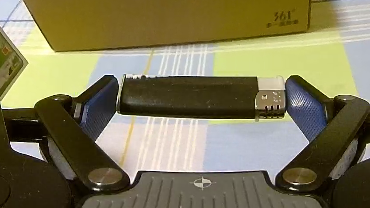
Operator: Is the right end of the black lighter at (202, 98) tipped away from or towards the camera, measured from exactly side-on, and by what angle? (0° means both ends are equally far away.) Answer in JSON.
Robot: {"direction": "towards", "degrees": 2}
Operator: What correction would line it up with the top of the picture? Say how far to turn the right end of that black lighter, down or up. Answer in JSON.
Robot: {"turn": "up", "degrees": 1}
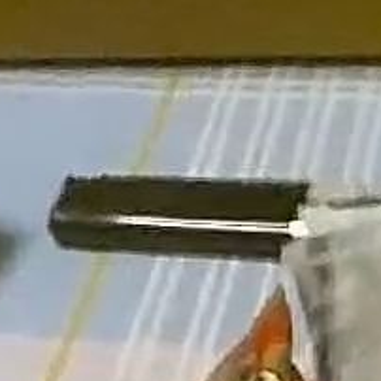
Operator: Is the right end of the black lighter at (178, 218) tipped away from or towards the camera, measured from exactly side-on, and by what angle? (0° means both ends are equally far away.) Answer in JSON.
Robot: {"direction": "towards", "degrees": 14}
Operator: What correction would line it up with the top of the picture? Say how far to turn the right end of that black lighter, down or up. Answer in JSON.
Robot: {"turn": "up", "degrees": 2}
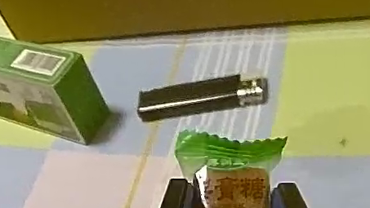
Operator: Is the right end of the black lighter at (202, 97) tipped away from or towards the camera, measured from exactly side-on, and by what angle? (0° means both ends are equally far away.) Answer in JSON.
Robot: {"direction": "towards", "degrees": 11}
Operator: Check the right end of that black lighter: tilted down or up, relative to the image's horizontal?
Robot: Up
